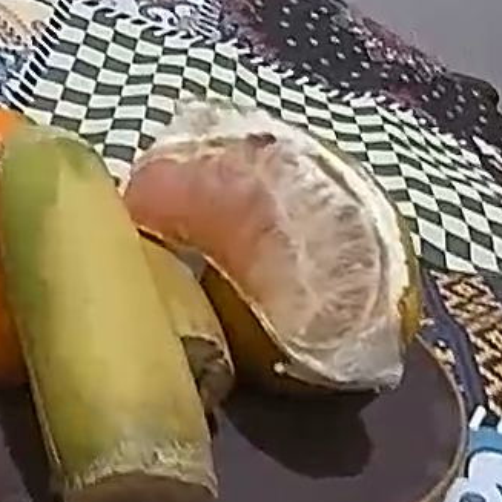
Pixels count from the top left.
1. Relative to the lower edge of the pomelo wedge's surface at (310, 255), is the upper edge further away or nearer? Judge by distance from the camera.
Further away
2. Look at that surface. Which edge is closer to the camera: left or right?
Right
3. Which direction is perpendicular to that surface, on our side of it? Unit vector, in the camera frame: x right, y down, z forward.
x=-0.39, y=-0.45, z=-0.81
